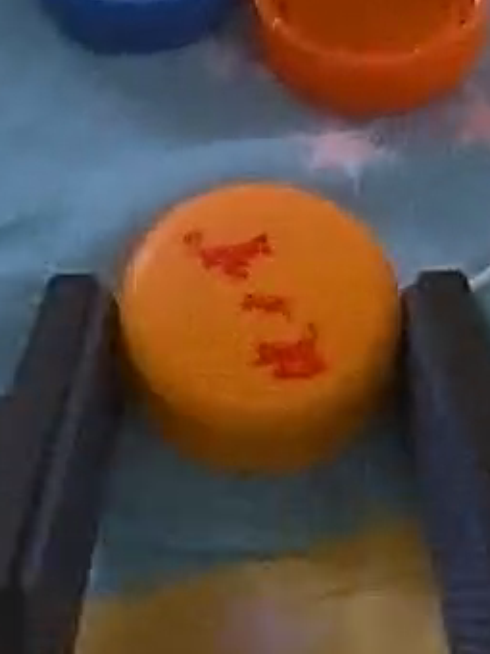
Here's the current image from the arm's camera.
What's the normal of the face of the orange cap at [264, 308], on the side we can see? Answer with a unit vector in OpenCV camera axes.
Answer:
[-0.03, -0.45, -0.89]
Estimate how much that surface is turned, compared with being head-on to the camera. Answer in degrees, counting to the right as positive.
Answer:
-1
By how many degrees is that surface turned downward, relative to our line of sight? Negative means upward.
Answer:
-28
